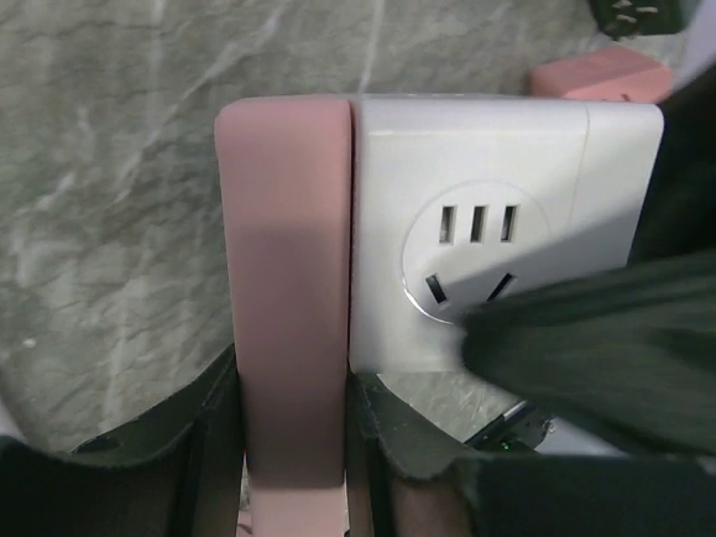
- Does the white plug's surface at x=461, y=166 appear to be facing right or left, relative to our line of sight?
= right
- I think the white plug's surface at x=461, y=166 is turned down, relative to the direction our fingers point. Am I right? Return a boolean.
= false
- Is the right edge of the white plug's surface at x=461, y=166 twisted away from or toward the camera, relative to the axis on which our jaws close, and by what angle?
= 3° away from the camera
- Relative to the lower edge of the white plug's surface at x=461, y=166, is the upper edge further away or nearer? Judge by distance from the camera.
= nearer
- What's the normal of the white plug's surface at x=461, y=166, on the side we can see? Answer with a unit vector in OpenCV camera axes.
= (0.12, 0.34, -0.93)
